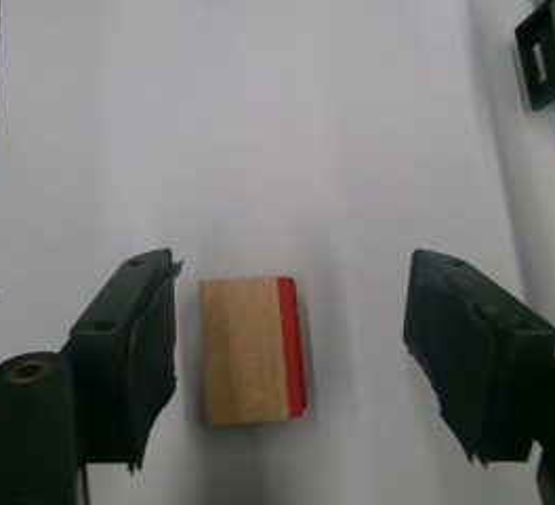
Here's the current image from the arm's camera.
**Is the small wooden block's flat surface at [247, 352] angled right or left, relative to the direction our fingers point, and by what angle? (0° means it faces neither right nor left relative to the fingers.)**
Left by 4°

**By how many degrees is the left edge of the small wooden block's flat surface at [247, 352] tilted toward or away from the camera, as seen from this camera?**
Away from the camera by 4°

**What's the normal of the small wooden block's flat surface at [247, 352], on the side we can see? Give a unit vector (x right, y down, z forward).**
x=0.00, y=-0.14, z=-0.99

